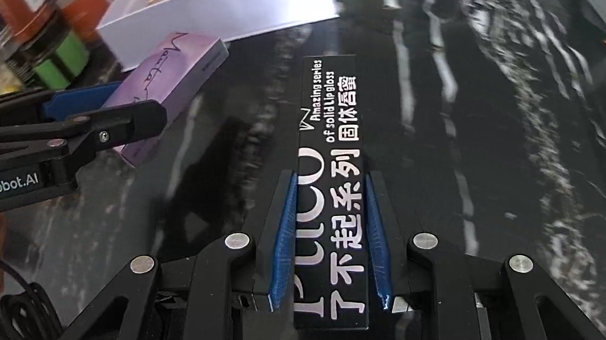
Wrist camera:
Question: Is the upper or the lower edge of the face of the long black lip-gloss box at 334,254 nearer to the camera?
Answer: the lower edge

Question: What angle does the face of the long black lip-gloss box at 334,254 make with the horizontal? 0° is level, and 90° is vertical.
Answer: 6 degrees

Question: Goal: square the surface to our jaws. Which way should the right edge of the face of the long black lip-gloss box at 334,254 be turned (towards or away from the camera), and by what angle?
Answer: turn it away from the camera by 4 degrees

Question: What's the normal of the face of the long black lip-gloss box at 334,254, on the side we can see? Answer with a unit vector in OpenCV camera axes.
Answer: (-0.14, -0.43, -0.89)

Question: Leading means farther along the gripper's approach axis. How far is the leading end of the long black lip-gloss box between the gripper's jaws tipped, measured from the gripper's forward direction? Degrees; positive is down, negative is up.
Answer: -37

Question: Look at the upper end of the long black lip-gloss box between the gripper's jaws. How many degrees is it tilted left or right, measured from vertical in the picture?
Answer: left by 1 degree

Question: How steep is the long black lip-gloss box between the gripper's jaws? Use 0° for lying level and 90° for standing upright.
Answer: 2 degrees

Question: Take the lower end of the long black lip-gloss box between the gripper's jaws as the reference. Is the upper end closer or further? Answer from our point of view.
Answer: further

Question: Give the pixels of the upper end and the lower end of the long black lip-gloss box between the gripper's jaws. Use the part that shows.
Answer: 329,55 and 331,331

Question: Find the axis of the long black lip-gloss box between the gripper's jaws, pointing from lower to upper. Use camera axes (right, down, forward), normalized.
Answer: (0.04, -0.91, 0.41)

